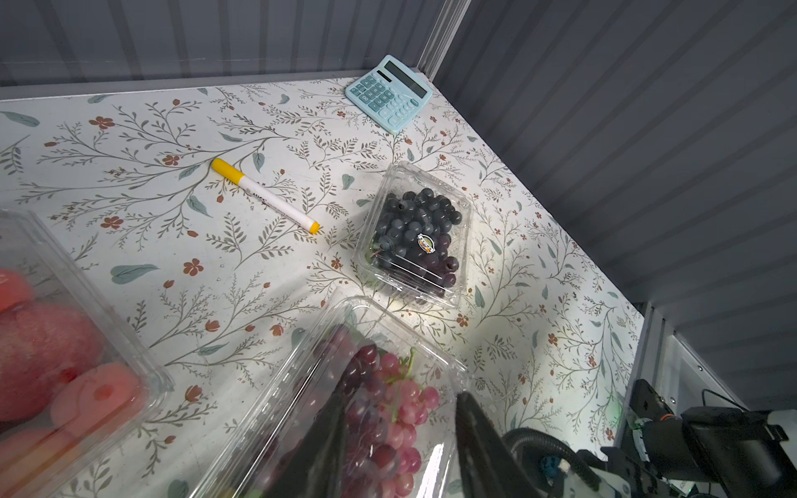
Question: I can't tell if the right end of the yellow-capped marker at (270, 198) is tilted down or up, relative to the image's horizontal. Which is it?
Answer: down

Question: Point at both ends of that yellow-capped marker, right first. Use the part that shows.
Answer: (319, 229) and (212, 161)

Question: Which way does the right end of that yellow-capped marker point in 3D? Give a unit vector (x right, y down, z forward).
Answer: (0.85, 0.52, 0.10)

